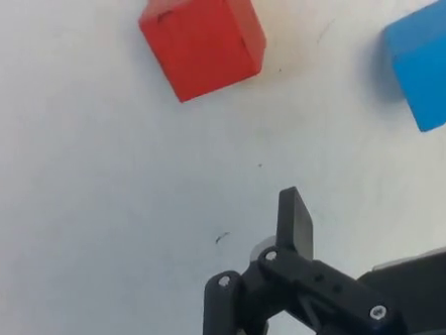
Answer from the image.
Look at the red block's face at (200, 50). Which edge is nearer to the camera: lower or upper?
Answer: Upper.
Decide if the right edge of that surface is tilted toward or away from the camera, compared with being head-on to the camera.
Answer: Toward.
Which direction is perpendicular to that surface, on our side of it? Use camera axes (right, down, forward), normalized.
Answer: (-0.14, 0.53, -0.83)
